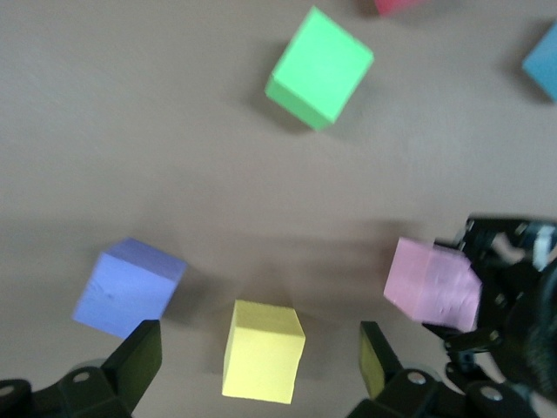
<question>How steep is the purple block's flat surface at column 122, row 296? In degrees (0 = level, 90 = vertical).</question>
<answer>1 deg.</answer>
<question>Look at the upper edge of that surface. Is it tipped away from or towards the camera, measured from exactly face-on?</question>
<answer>Towards.</answer>
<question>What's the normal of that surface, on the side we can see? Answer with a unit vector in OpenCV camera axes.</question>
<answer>(0.09, 0.10, -0.99)</answer>
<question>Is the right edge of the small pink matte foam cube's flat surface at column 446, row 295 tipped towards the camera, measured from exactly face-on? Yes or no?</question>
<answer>No.</answer>
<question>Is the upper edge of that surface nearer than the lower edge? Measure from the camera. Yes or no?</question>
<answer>Yes.</answer>
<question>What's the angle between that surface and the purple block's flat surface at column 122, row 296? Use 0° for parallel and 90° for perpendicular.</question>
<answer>1 deg.</answer>
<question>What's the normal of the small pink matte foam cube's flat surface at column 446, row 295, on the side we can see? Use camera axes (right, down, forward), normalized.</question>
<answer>(0.11, 0.09, -0.99)</answer>
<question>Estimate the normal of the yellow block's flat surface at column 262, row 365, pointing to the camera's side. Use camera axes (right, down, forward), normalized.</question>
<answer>(0.12, 0.04, -0.99)</answer>
